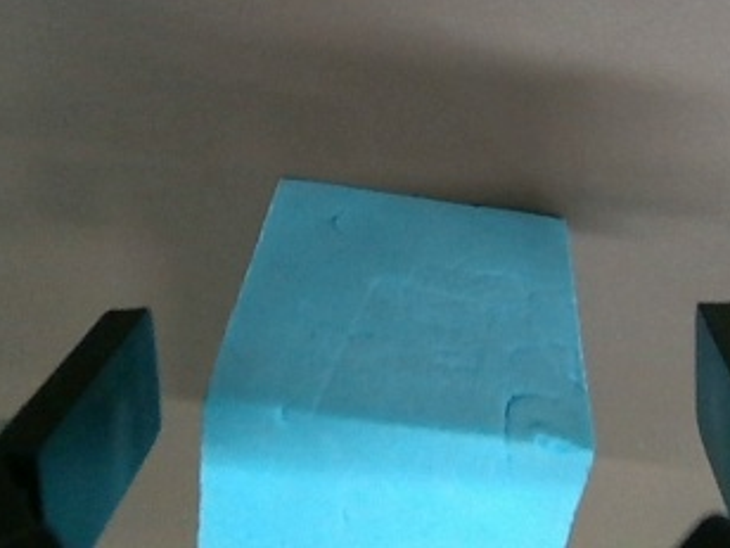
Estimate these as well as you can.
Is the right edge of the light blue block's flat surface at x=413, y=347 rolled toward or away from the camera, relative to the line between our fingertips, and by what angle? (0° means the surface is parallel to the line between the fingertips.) Away from the camera by 10°
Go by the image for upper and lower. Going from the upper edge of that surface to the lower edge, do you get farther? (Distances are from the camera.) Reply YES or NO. NO
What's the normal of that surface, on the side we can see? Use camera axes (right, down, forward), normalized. [0.10, -0.74, -0.67]
